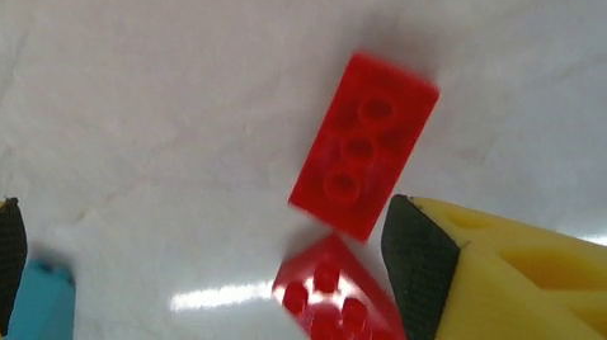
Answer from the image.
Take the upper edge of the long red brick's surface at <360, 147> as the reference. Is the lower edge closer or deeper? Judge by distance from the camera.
Deeper
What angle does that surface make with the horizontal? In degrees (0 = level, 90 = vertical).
2 deg
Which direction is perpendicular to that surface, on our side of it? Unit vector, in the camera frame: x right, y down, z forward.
x=-0.20, y=0.32, z=-0.92
